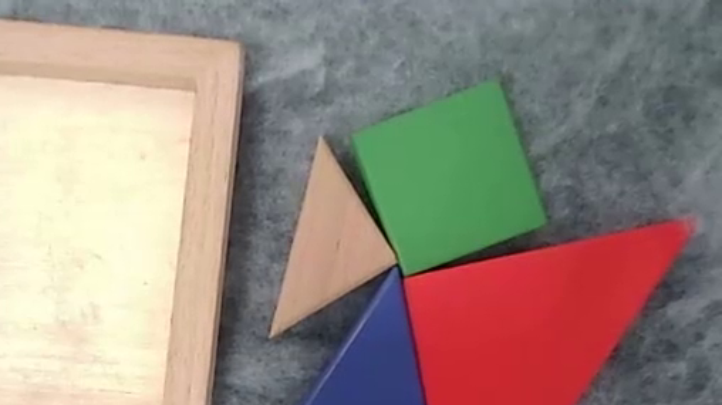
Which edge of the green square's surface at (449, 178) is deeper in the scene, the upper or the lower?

upper

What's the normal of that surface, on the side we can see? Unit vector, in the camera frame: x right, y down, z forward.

[0.07, -0.15, -0.99]

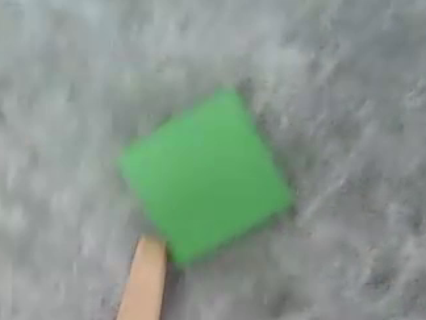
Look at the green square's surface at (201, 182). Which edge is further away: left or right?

right

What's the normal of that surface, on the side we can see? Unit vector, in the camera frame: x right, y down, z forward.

[0.19, -0.01, -0.98]

